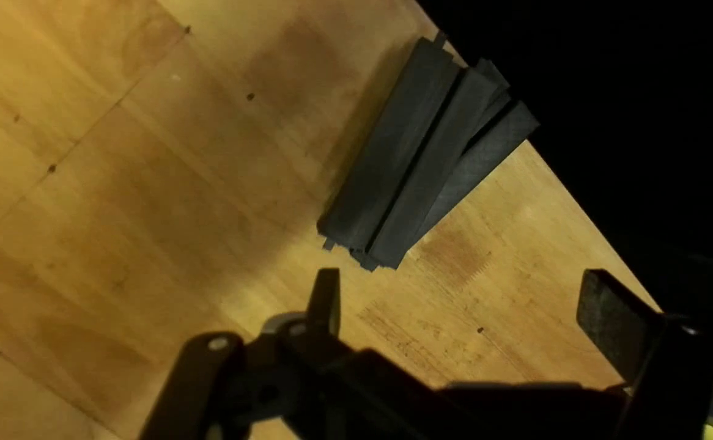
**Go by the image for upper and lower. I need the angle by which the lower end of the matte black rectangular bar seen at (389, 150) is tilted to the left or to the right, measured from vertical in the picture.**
To the left by 26°.

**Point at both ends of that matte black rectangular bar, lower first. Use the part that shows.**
(342, 246) and (440, 47)

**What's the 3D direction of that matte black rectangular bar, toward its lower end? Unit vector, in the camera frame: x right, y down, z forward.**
x=-0.43, y=0.88, z=0.19

